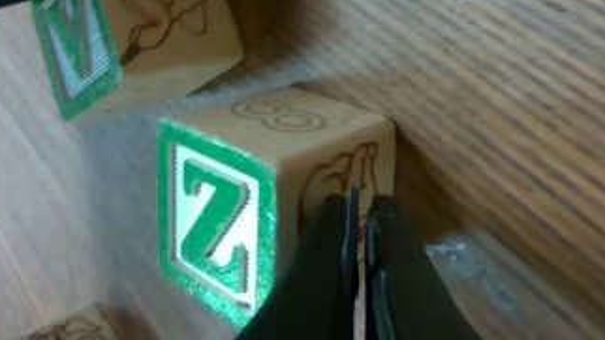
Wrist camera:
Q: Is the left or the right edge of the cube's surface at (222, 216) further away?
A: The left edge
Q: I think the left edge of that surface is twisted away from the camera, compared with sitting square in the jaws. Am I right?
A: Yes
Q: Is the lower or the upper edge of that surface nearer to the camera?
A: The upper edge
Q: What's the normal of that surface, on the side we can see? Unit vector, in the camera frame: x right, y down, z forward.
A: x=-0.68, y=0.25, z=-0.69
